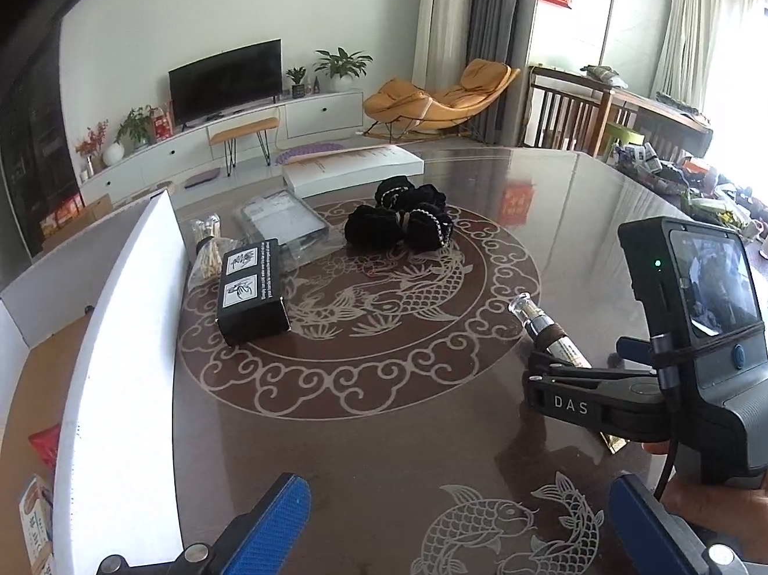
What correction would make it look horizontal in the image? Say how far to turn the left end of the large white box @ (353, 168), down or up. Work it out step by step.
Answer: Ends: left (284, 183); right (423, 158)
Result: turn it 10 deg up
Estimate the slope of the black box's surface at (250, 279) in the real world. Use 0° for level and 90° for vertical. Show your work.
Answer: Normal (right, down, forward): x=-0.04, y=-0.78, z=-0.63
Up: x=-0.05, y=-0.79, z=-0.61
Result: 1 deg
